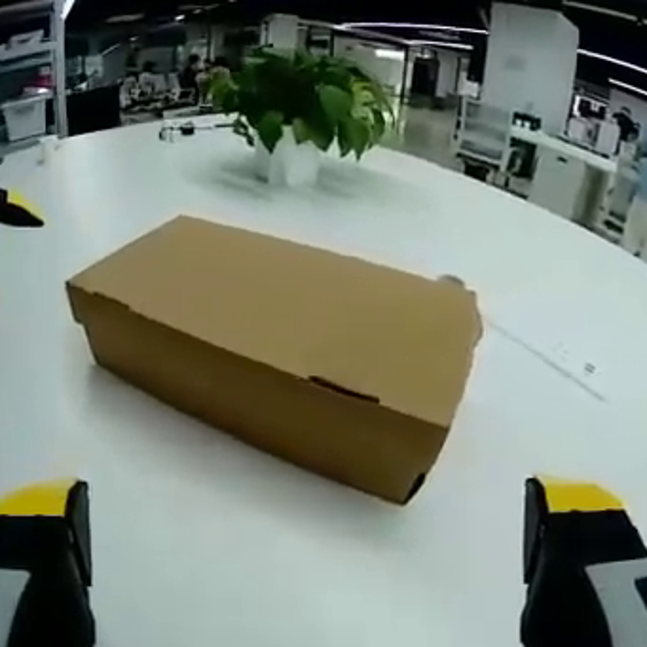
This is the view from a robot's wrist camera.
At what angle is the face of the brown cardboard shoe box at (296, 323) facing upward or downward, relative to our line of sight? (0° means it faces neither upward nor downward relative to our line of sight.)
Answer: up by 53 deg
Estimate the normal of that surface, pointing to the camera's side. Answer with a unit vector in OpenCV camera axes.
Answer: (0.08, -0.80, -0.59)
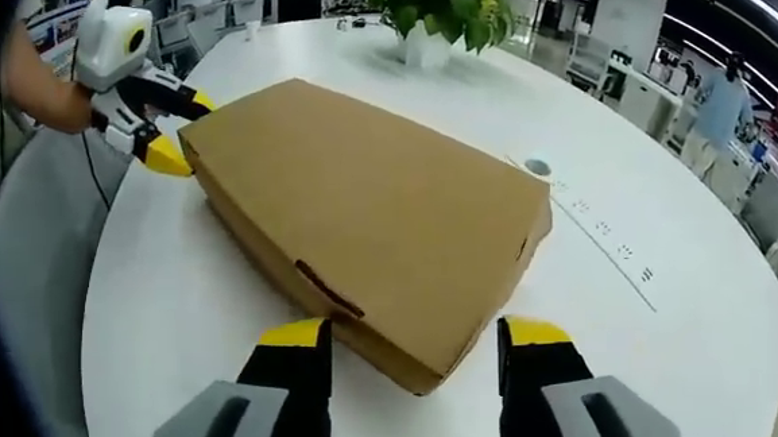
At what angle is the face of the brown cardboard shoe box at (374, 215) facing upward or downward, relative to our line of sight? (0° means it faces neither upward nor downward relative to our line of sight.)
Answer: up by 43 deg
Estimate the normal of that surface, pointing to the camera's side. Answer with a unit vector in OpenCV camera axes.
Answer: (0.01, -0.68, -0.74)
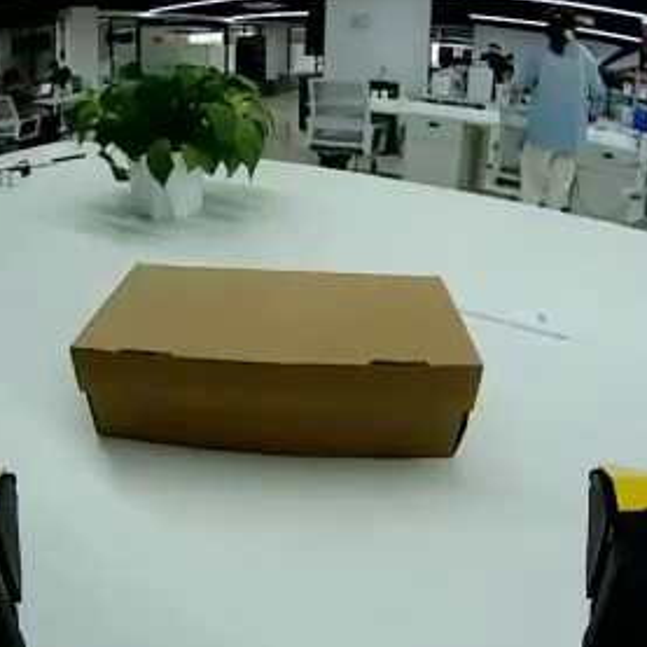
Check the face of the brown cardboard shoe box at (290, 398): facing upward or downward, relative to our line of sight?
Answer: down
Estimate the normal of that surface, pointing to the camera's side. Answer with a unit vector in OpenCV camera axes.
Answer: (-0.01, 0.53, -0.85)
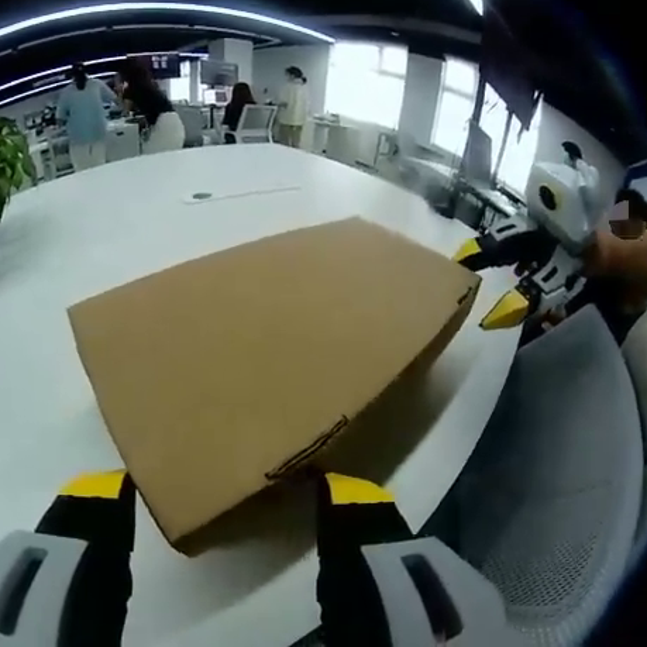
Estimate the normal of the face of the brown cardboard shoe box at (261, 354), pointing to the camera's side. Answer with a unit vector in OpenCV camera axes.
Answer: (0.18, -0.74, -0.64)
